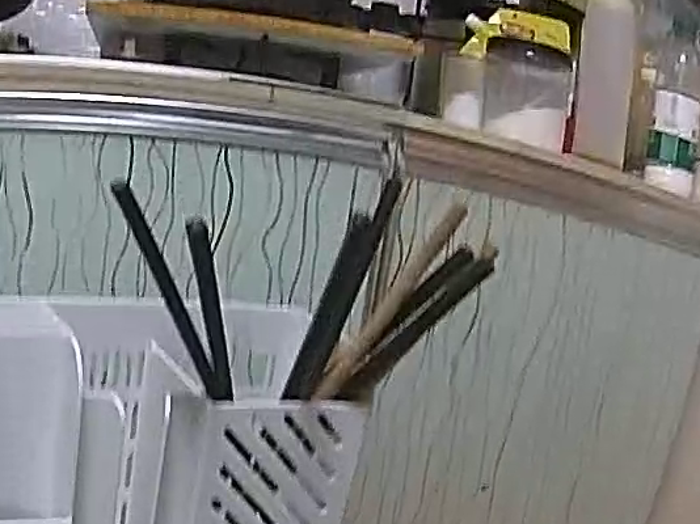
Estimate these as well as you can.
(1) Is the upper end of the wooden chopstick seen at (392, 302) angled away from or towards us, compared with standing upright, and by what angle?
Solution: 7° away from us.
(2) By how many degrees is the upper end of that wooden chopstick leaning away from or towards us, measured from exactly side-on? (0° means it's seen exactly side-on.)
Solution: 3° towards us.
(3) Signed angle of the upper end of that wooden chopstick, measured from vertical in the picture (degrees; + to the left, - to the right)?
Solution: -37
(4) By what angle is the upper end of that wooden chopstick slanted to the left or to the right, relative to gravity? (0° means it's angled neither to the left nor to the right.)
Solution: 24° to the right.
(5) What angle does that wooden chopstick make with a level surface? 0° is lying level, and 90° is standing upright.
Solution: 65°.
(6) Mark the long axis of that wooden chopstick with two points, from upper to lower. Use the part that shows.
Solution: (464, 205) and (318, 400)
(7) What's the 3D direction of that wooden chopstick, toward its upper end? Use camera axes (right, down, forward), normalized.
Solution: (0.59, -0.81, -0.04)
